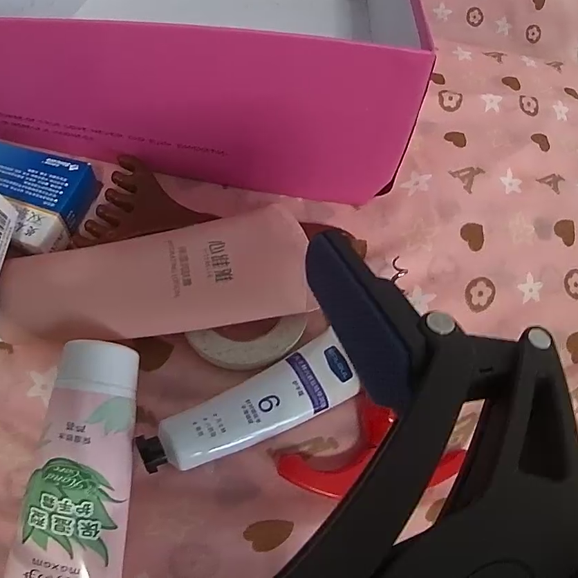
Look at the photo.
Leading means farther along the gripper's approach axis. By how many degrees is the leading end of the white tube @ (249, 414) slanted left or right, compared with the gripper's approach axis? 72 degrees right
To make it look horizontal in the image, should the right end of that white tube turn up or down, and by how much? Turn it 26 degrees down
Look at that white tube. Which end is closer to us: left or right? Left
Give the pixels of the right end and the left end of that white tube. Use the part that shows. (349, 357) and (141, 458)
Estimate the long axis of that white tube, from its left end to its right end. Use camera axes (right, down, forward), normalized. (0.80, -0.37, 0.48)
